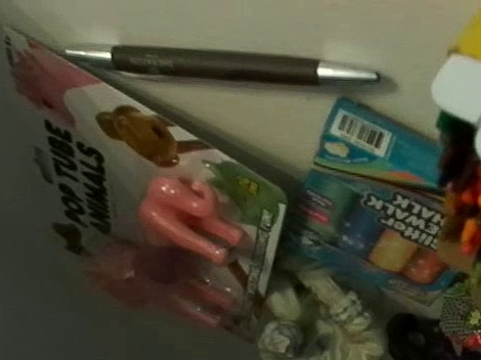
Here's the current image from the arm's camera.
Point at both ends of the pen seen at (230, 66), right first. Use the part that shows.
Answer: (379, 77) and (63, 54)
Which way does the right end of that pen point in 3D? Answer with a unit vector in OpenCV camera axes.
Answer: [0.92, 0.05, -0.40]
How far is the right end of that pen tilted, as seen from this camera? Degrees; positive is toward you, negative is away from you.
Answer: 25
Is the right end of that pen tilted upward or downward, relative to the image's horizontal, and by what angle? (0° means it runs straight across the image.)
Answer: down by 4°
